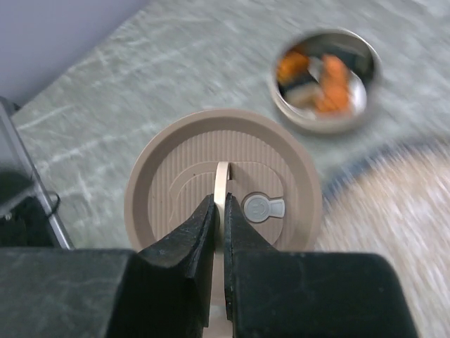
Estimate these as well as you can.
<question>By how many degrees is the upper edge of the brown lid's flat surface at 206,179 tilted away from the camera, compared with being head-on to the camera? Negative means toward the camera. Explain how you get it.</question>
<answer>Normal (right, down, forward): x=-0.07, y=-0.06, z=-1.00
Result: 1</answer>
